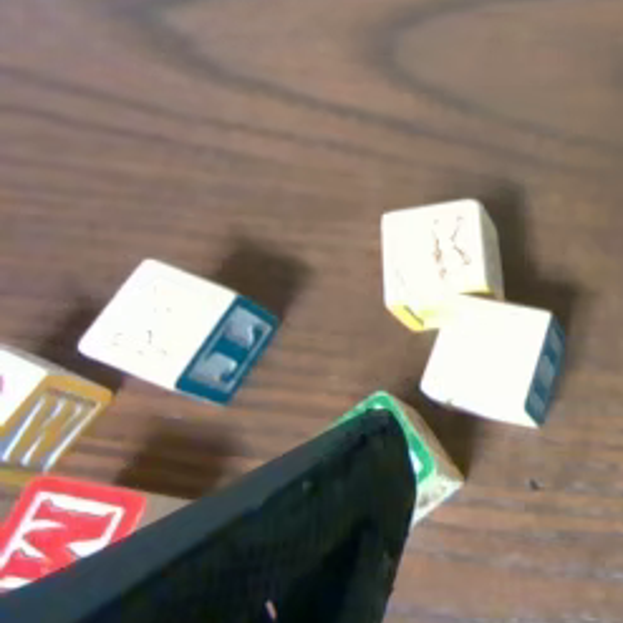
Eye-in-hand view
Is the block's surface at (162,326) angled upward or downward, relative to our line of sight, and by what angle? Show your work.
Normal (right, down, forward): [-0.39, -0.31, -0.87]
Result: 20° up

